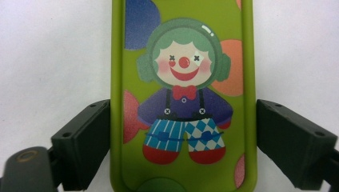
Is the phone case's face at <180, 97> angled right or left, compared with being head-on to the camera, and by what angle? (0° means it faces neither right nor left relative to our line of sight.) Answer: right by 5 degrees
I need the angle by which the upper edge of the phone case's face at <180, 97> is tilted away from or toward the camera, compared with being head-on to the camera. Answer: away by 1 degree
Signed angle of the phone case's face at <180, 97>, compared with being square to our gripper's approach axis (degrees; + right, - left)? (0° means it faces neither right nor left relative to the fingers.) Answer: 1
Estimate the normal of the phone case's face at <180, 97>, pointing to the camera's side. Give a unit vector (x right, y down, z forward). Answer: (0.02, -0.04, -1.00)
